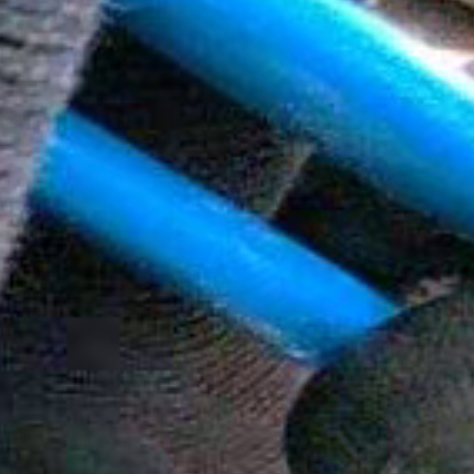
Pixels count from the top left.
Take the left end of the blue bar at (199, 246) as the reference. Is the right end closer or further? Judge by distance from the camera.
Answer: Further
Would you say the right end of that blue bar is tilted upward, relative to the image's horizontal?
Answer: No
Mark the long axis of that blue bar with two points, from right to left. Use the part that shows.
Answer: (372, 345) and (39, 153)
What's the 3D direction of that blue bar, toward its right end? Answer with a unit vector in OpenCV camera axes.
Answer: [0.80, 0.51, 0.32]
